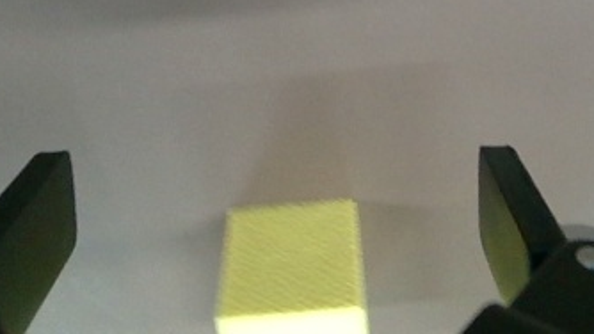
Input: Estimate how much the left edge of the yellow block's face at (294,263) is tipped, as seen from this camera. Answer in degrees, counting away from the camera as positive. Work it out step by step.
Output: Normal (right, down, forward): (-0.10, -0.75, -0.65)
Result: 8
